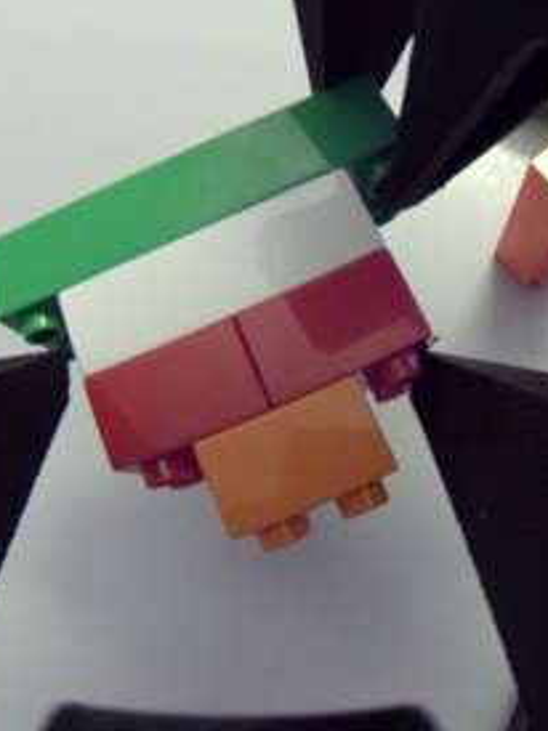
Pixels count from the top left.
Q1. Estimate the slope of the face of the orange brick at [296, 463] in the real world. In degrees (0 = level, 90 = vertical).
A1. 3°

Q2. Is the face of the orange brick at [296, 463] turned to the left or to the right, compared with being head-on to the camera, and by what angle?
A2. 4° left

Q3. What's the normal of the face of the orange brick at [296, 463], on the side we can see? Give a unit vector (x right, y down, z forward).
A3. [-0.11, -0.19, -0.98]

